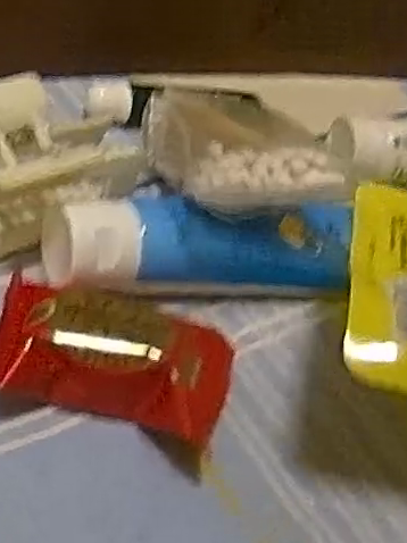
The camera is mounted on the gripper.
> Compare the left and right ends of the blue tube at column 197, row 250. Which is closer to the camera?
the left end
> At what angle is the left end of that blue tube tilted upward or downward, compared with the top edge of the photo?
4 degrees upward
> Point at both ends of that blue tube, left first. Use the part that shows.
column 42, row 241 and column 350, row 262
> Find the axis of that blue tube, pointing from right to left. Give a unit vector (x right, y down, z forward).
(-0.84, -0.04, -0.55)
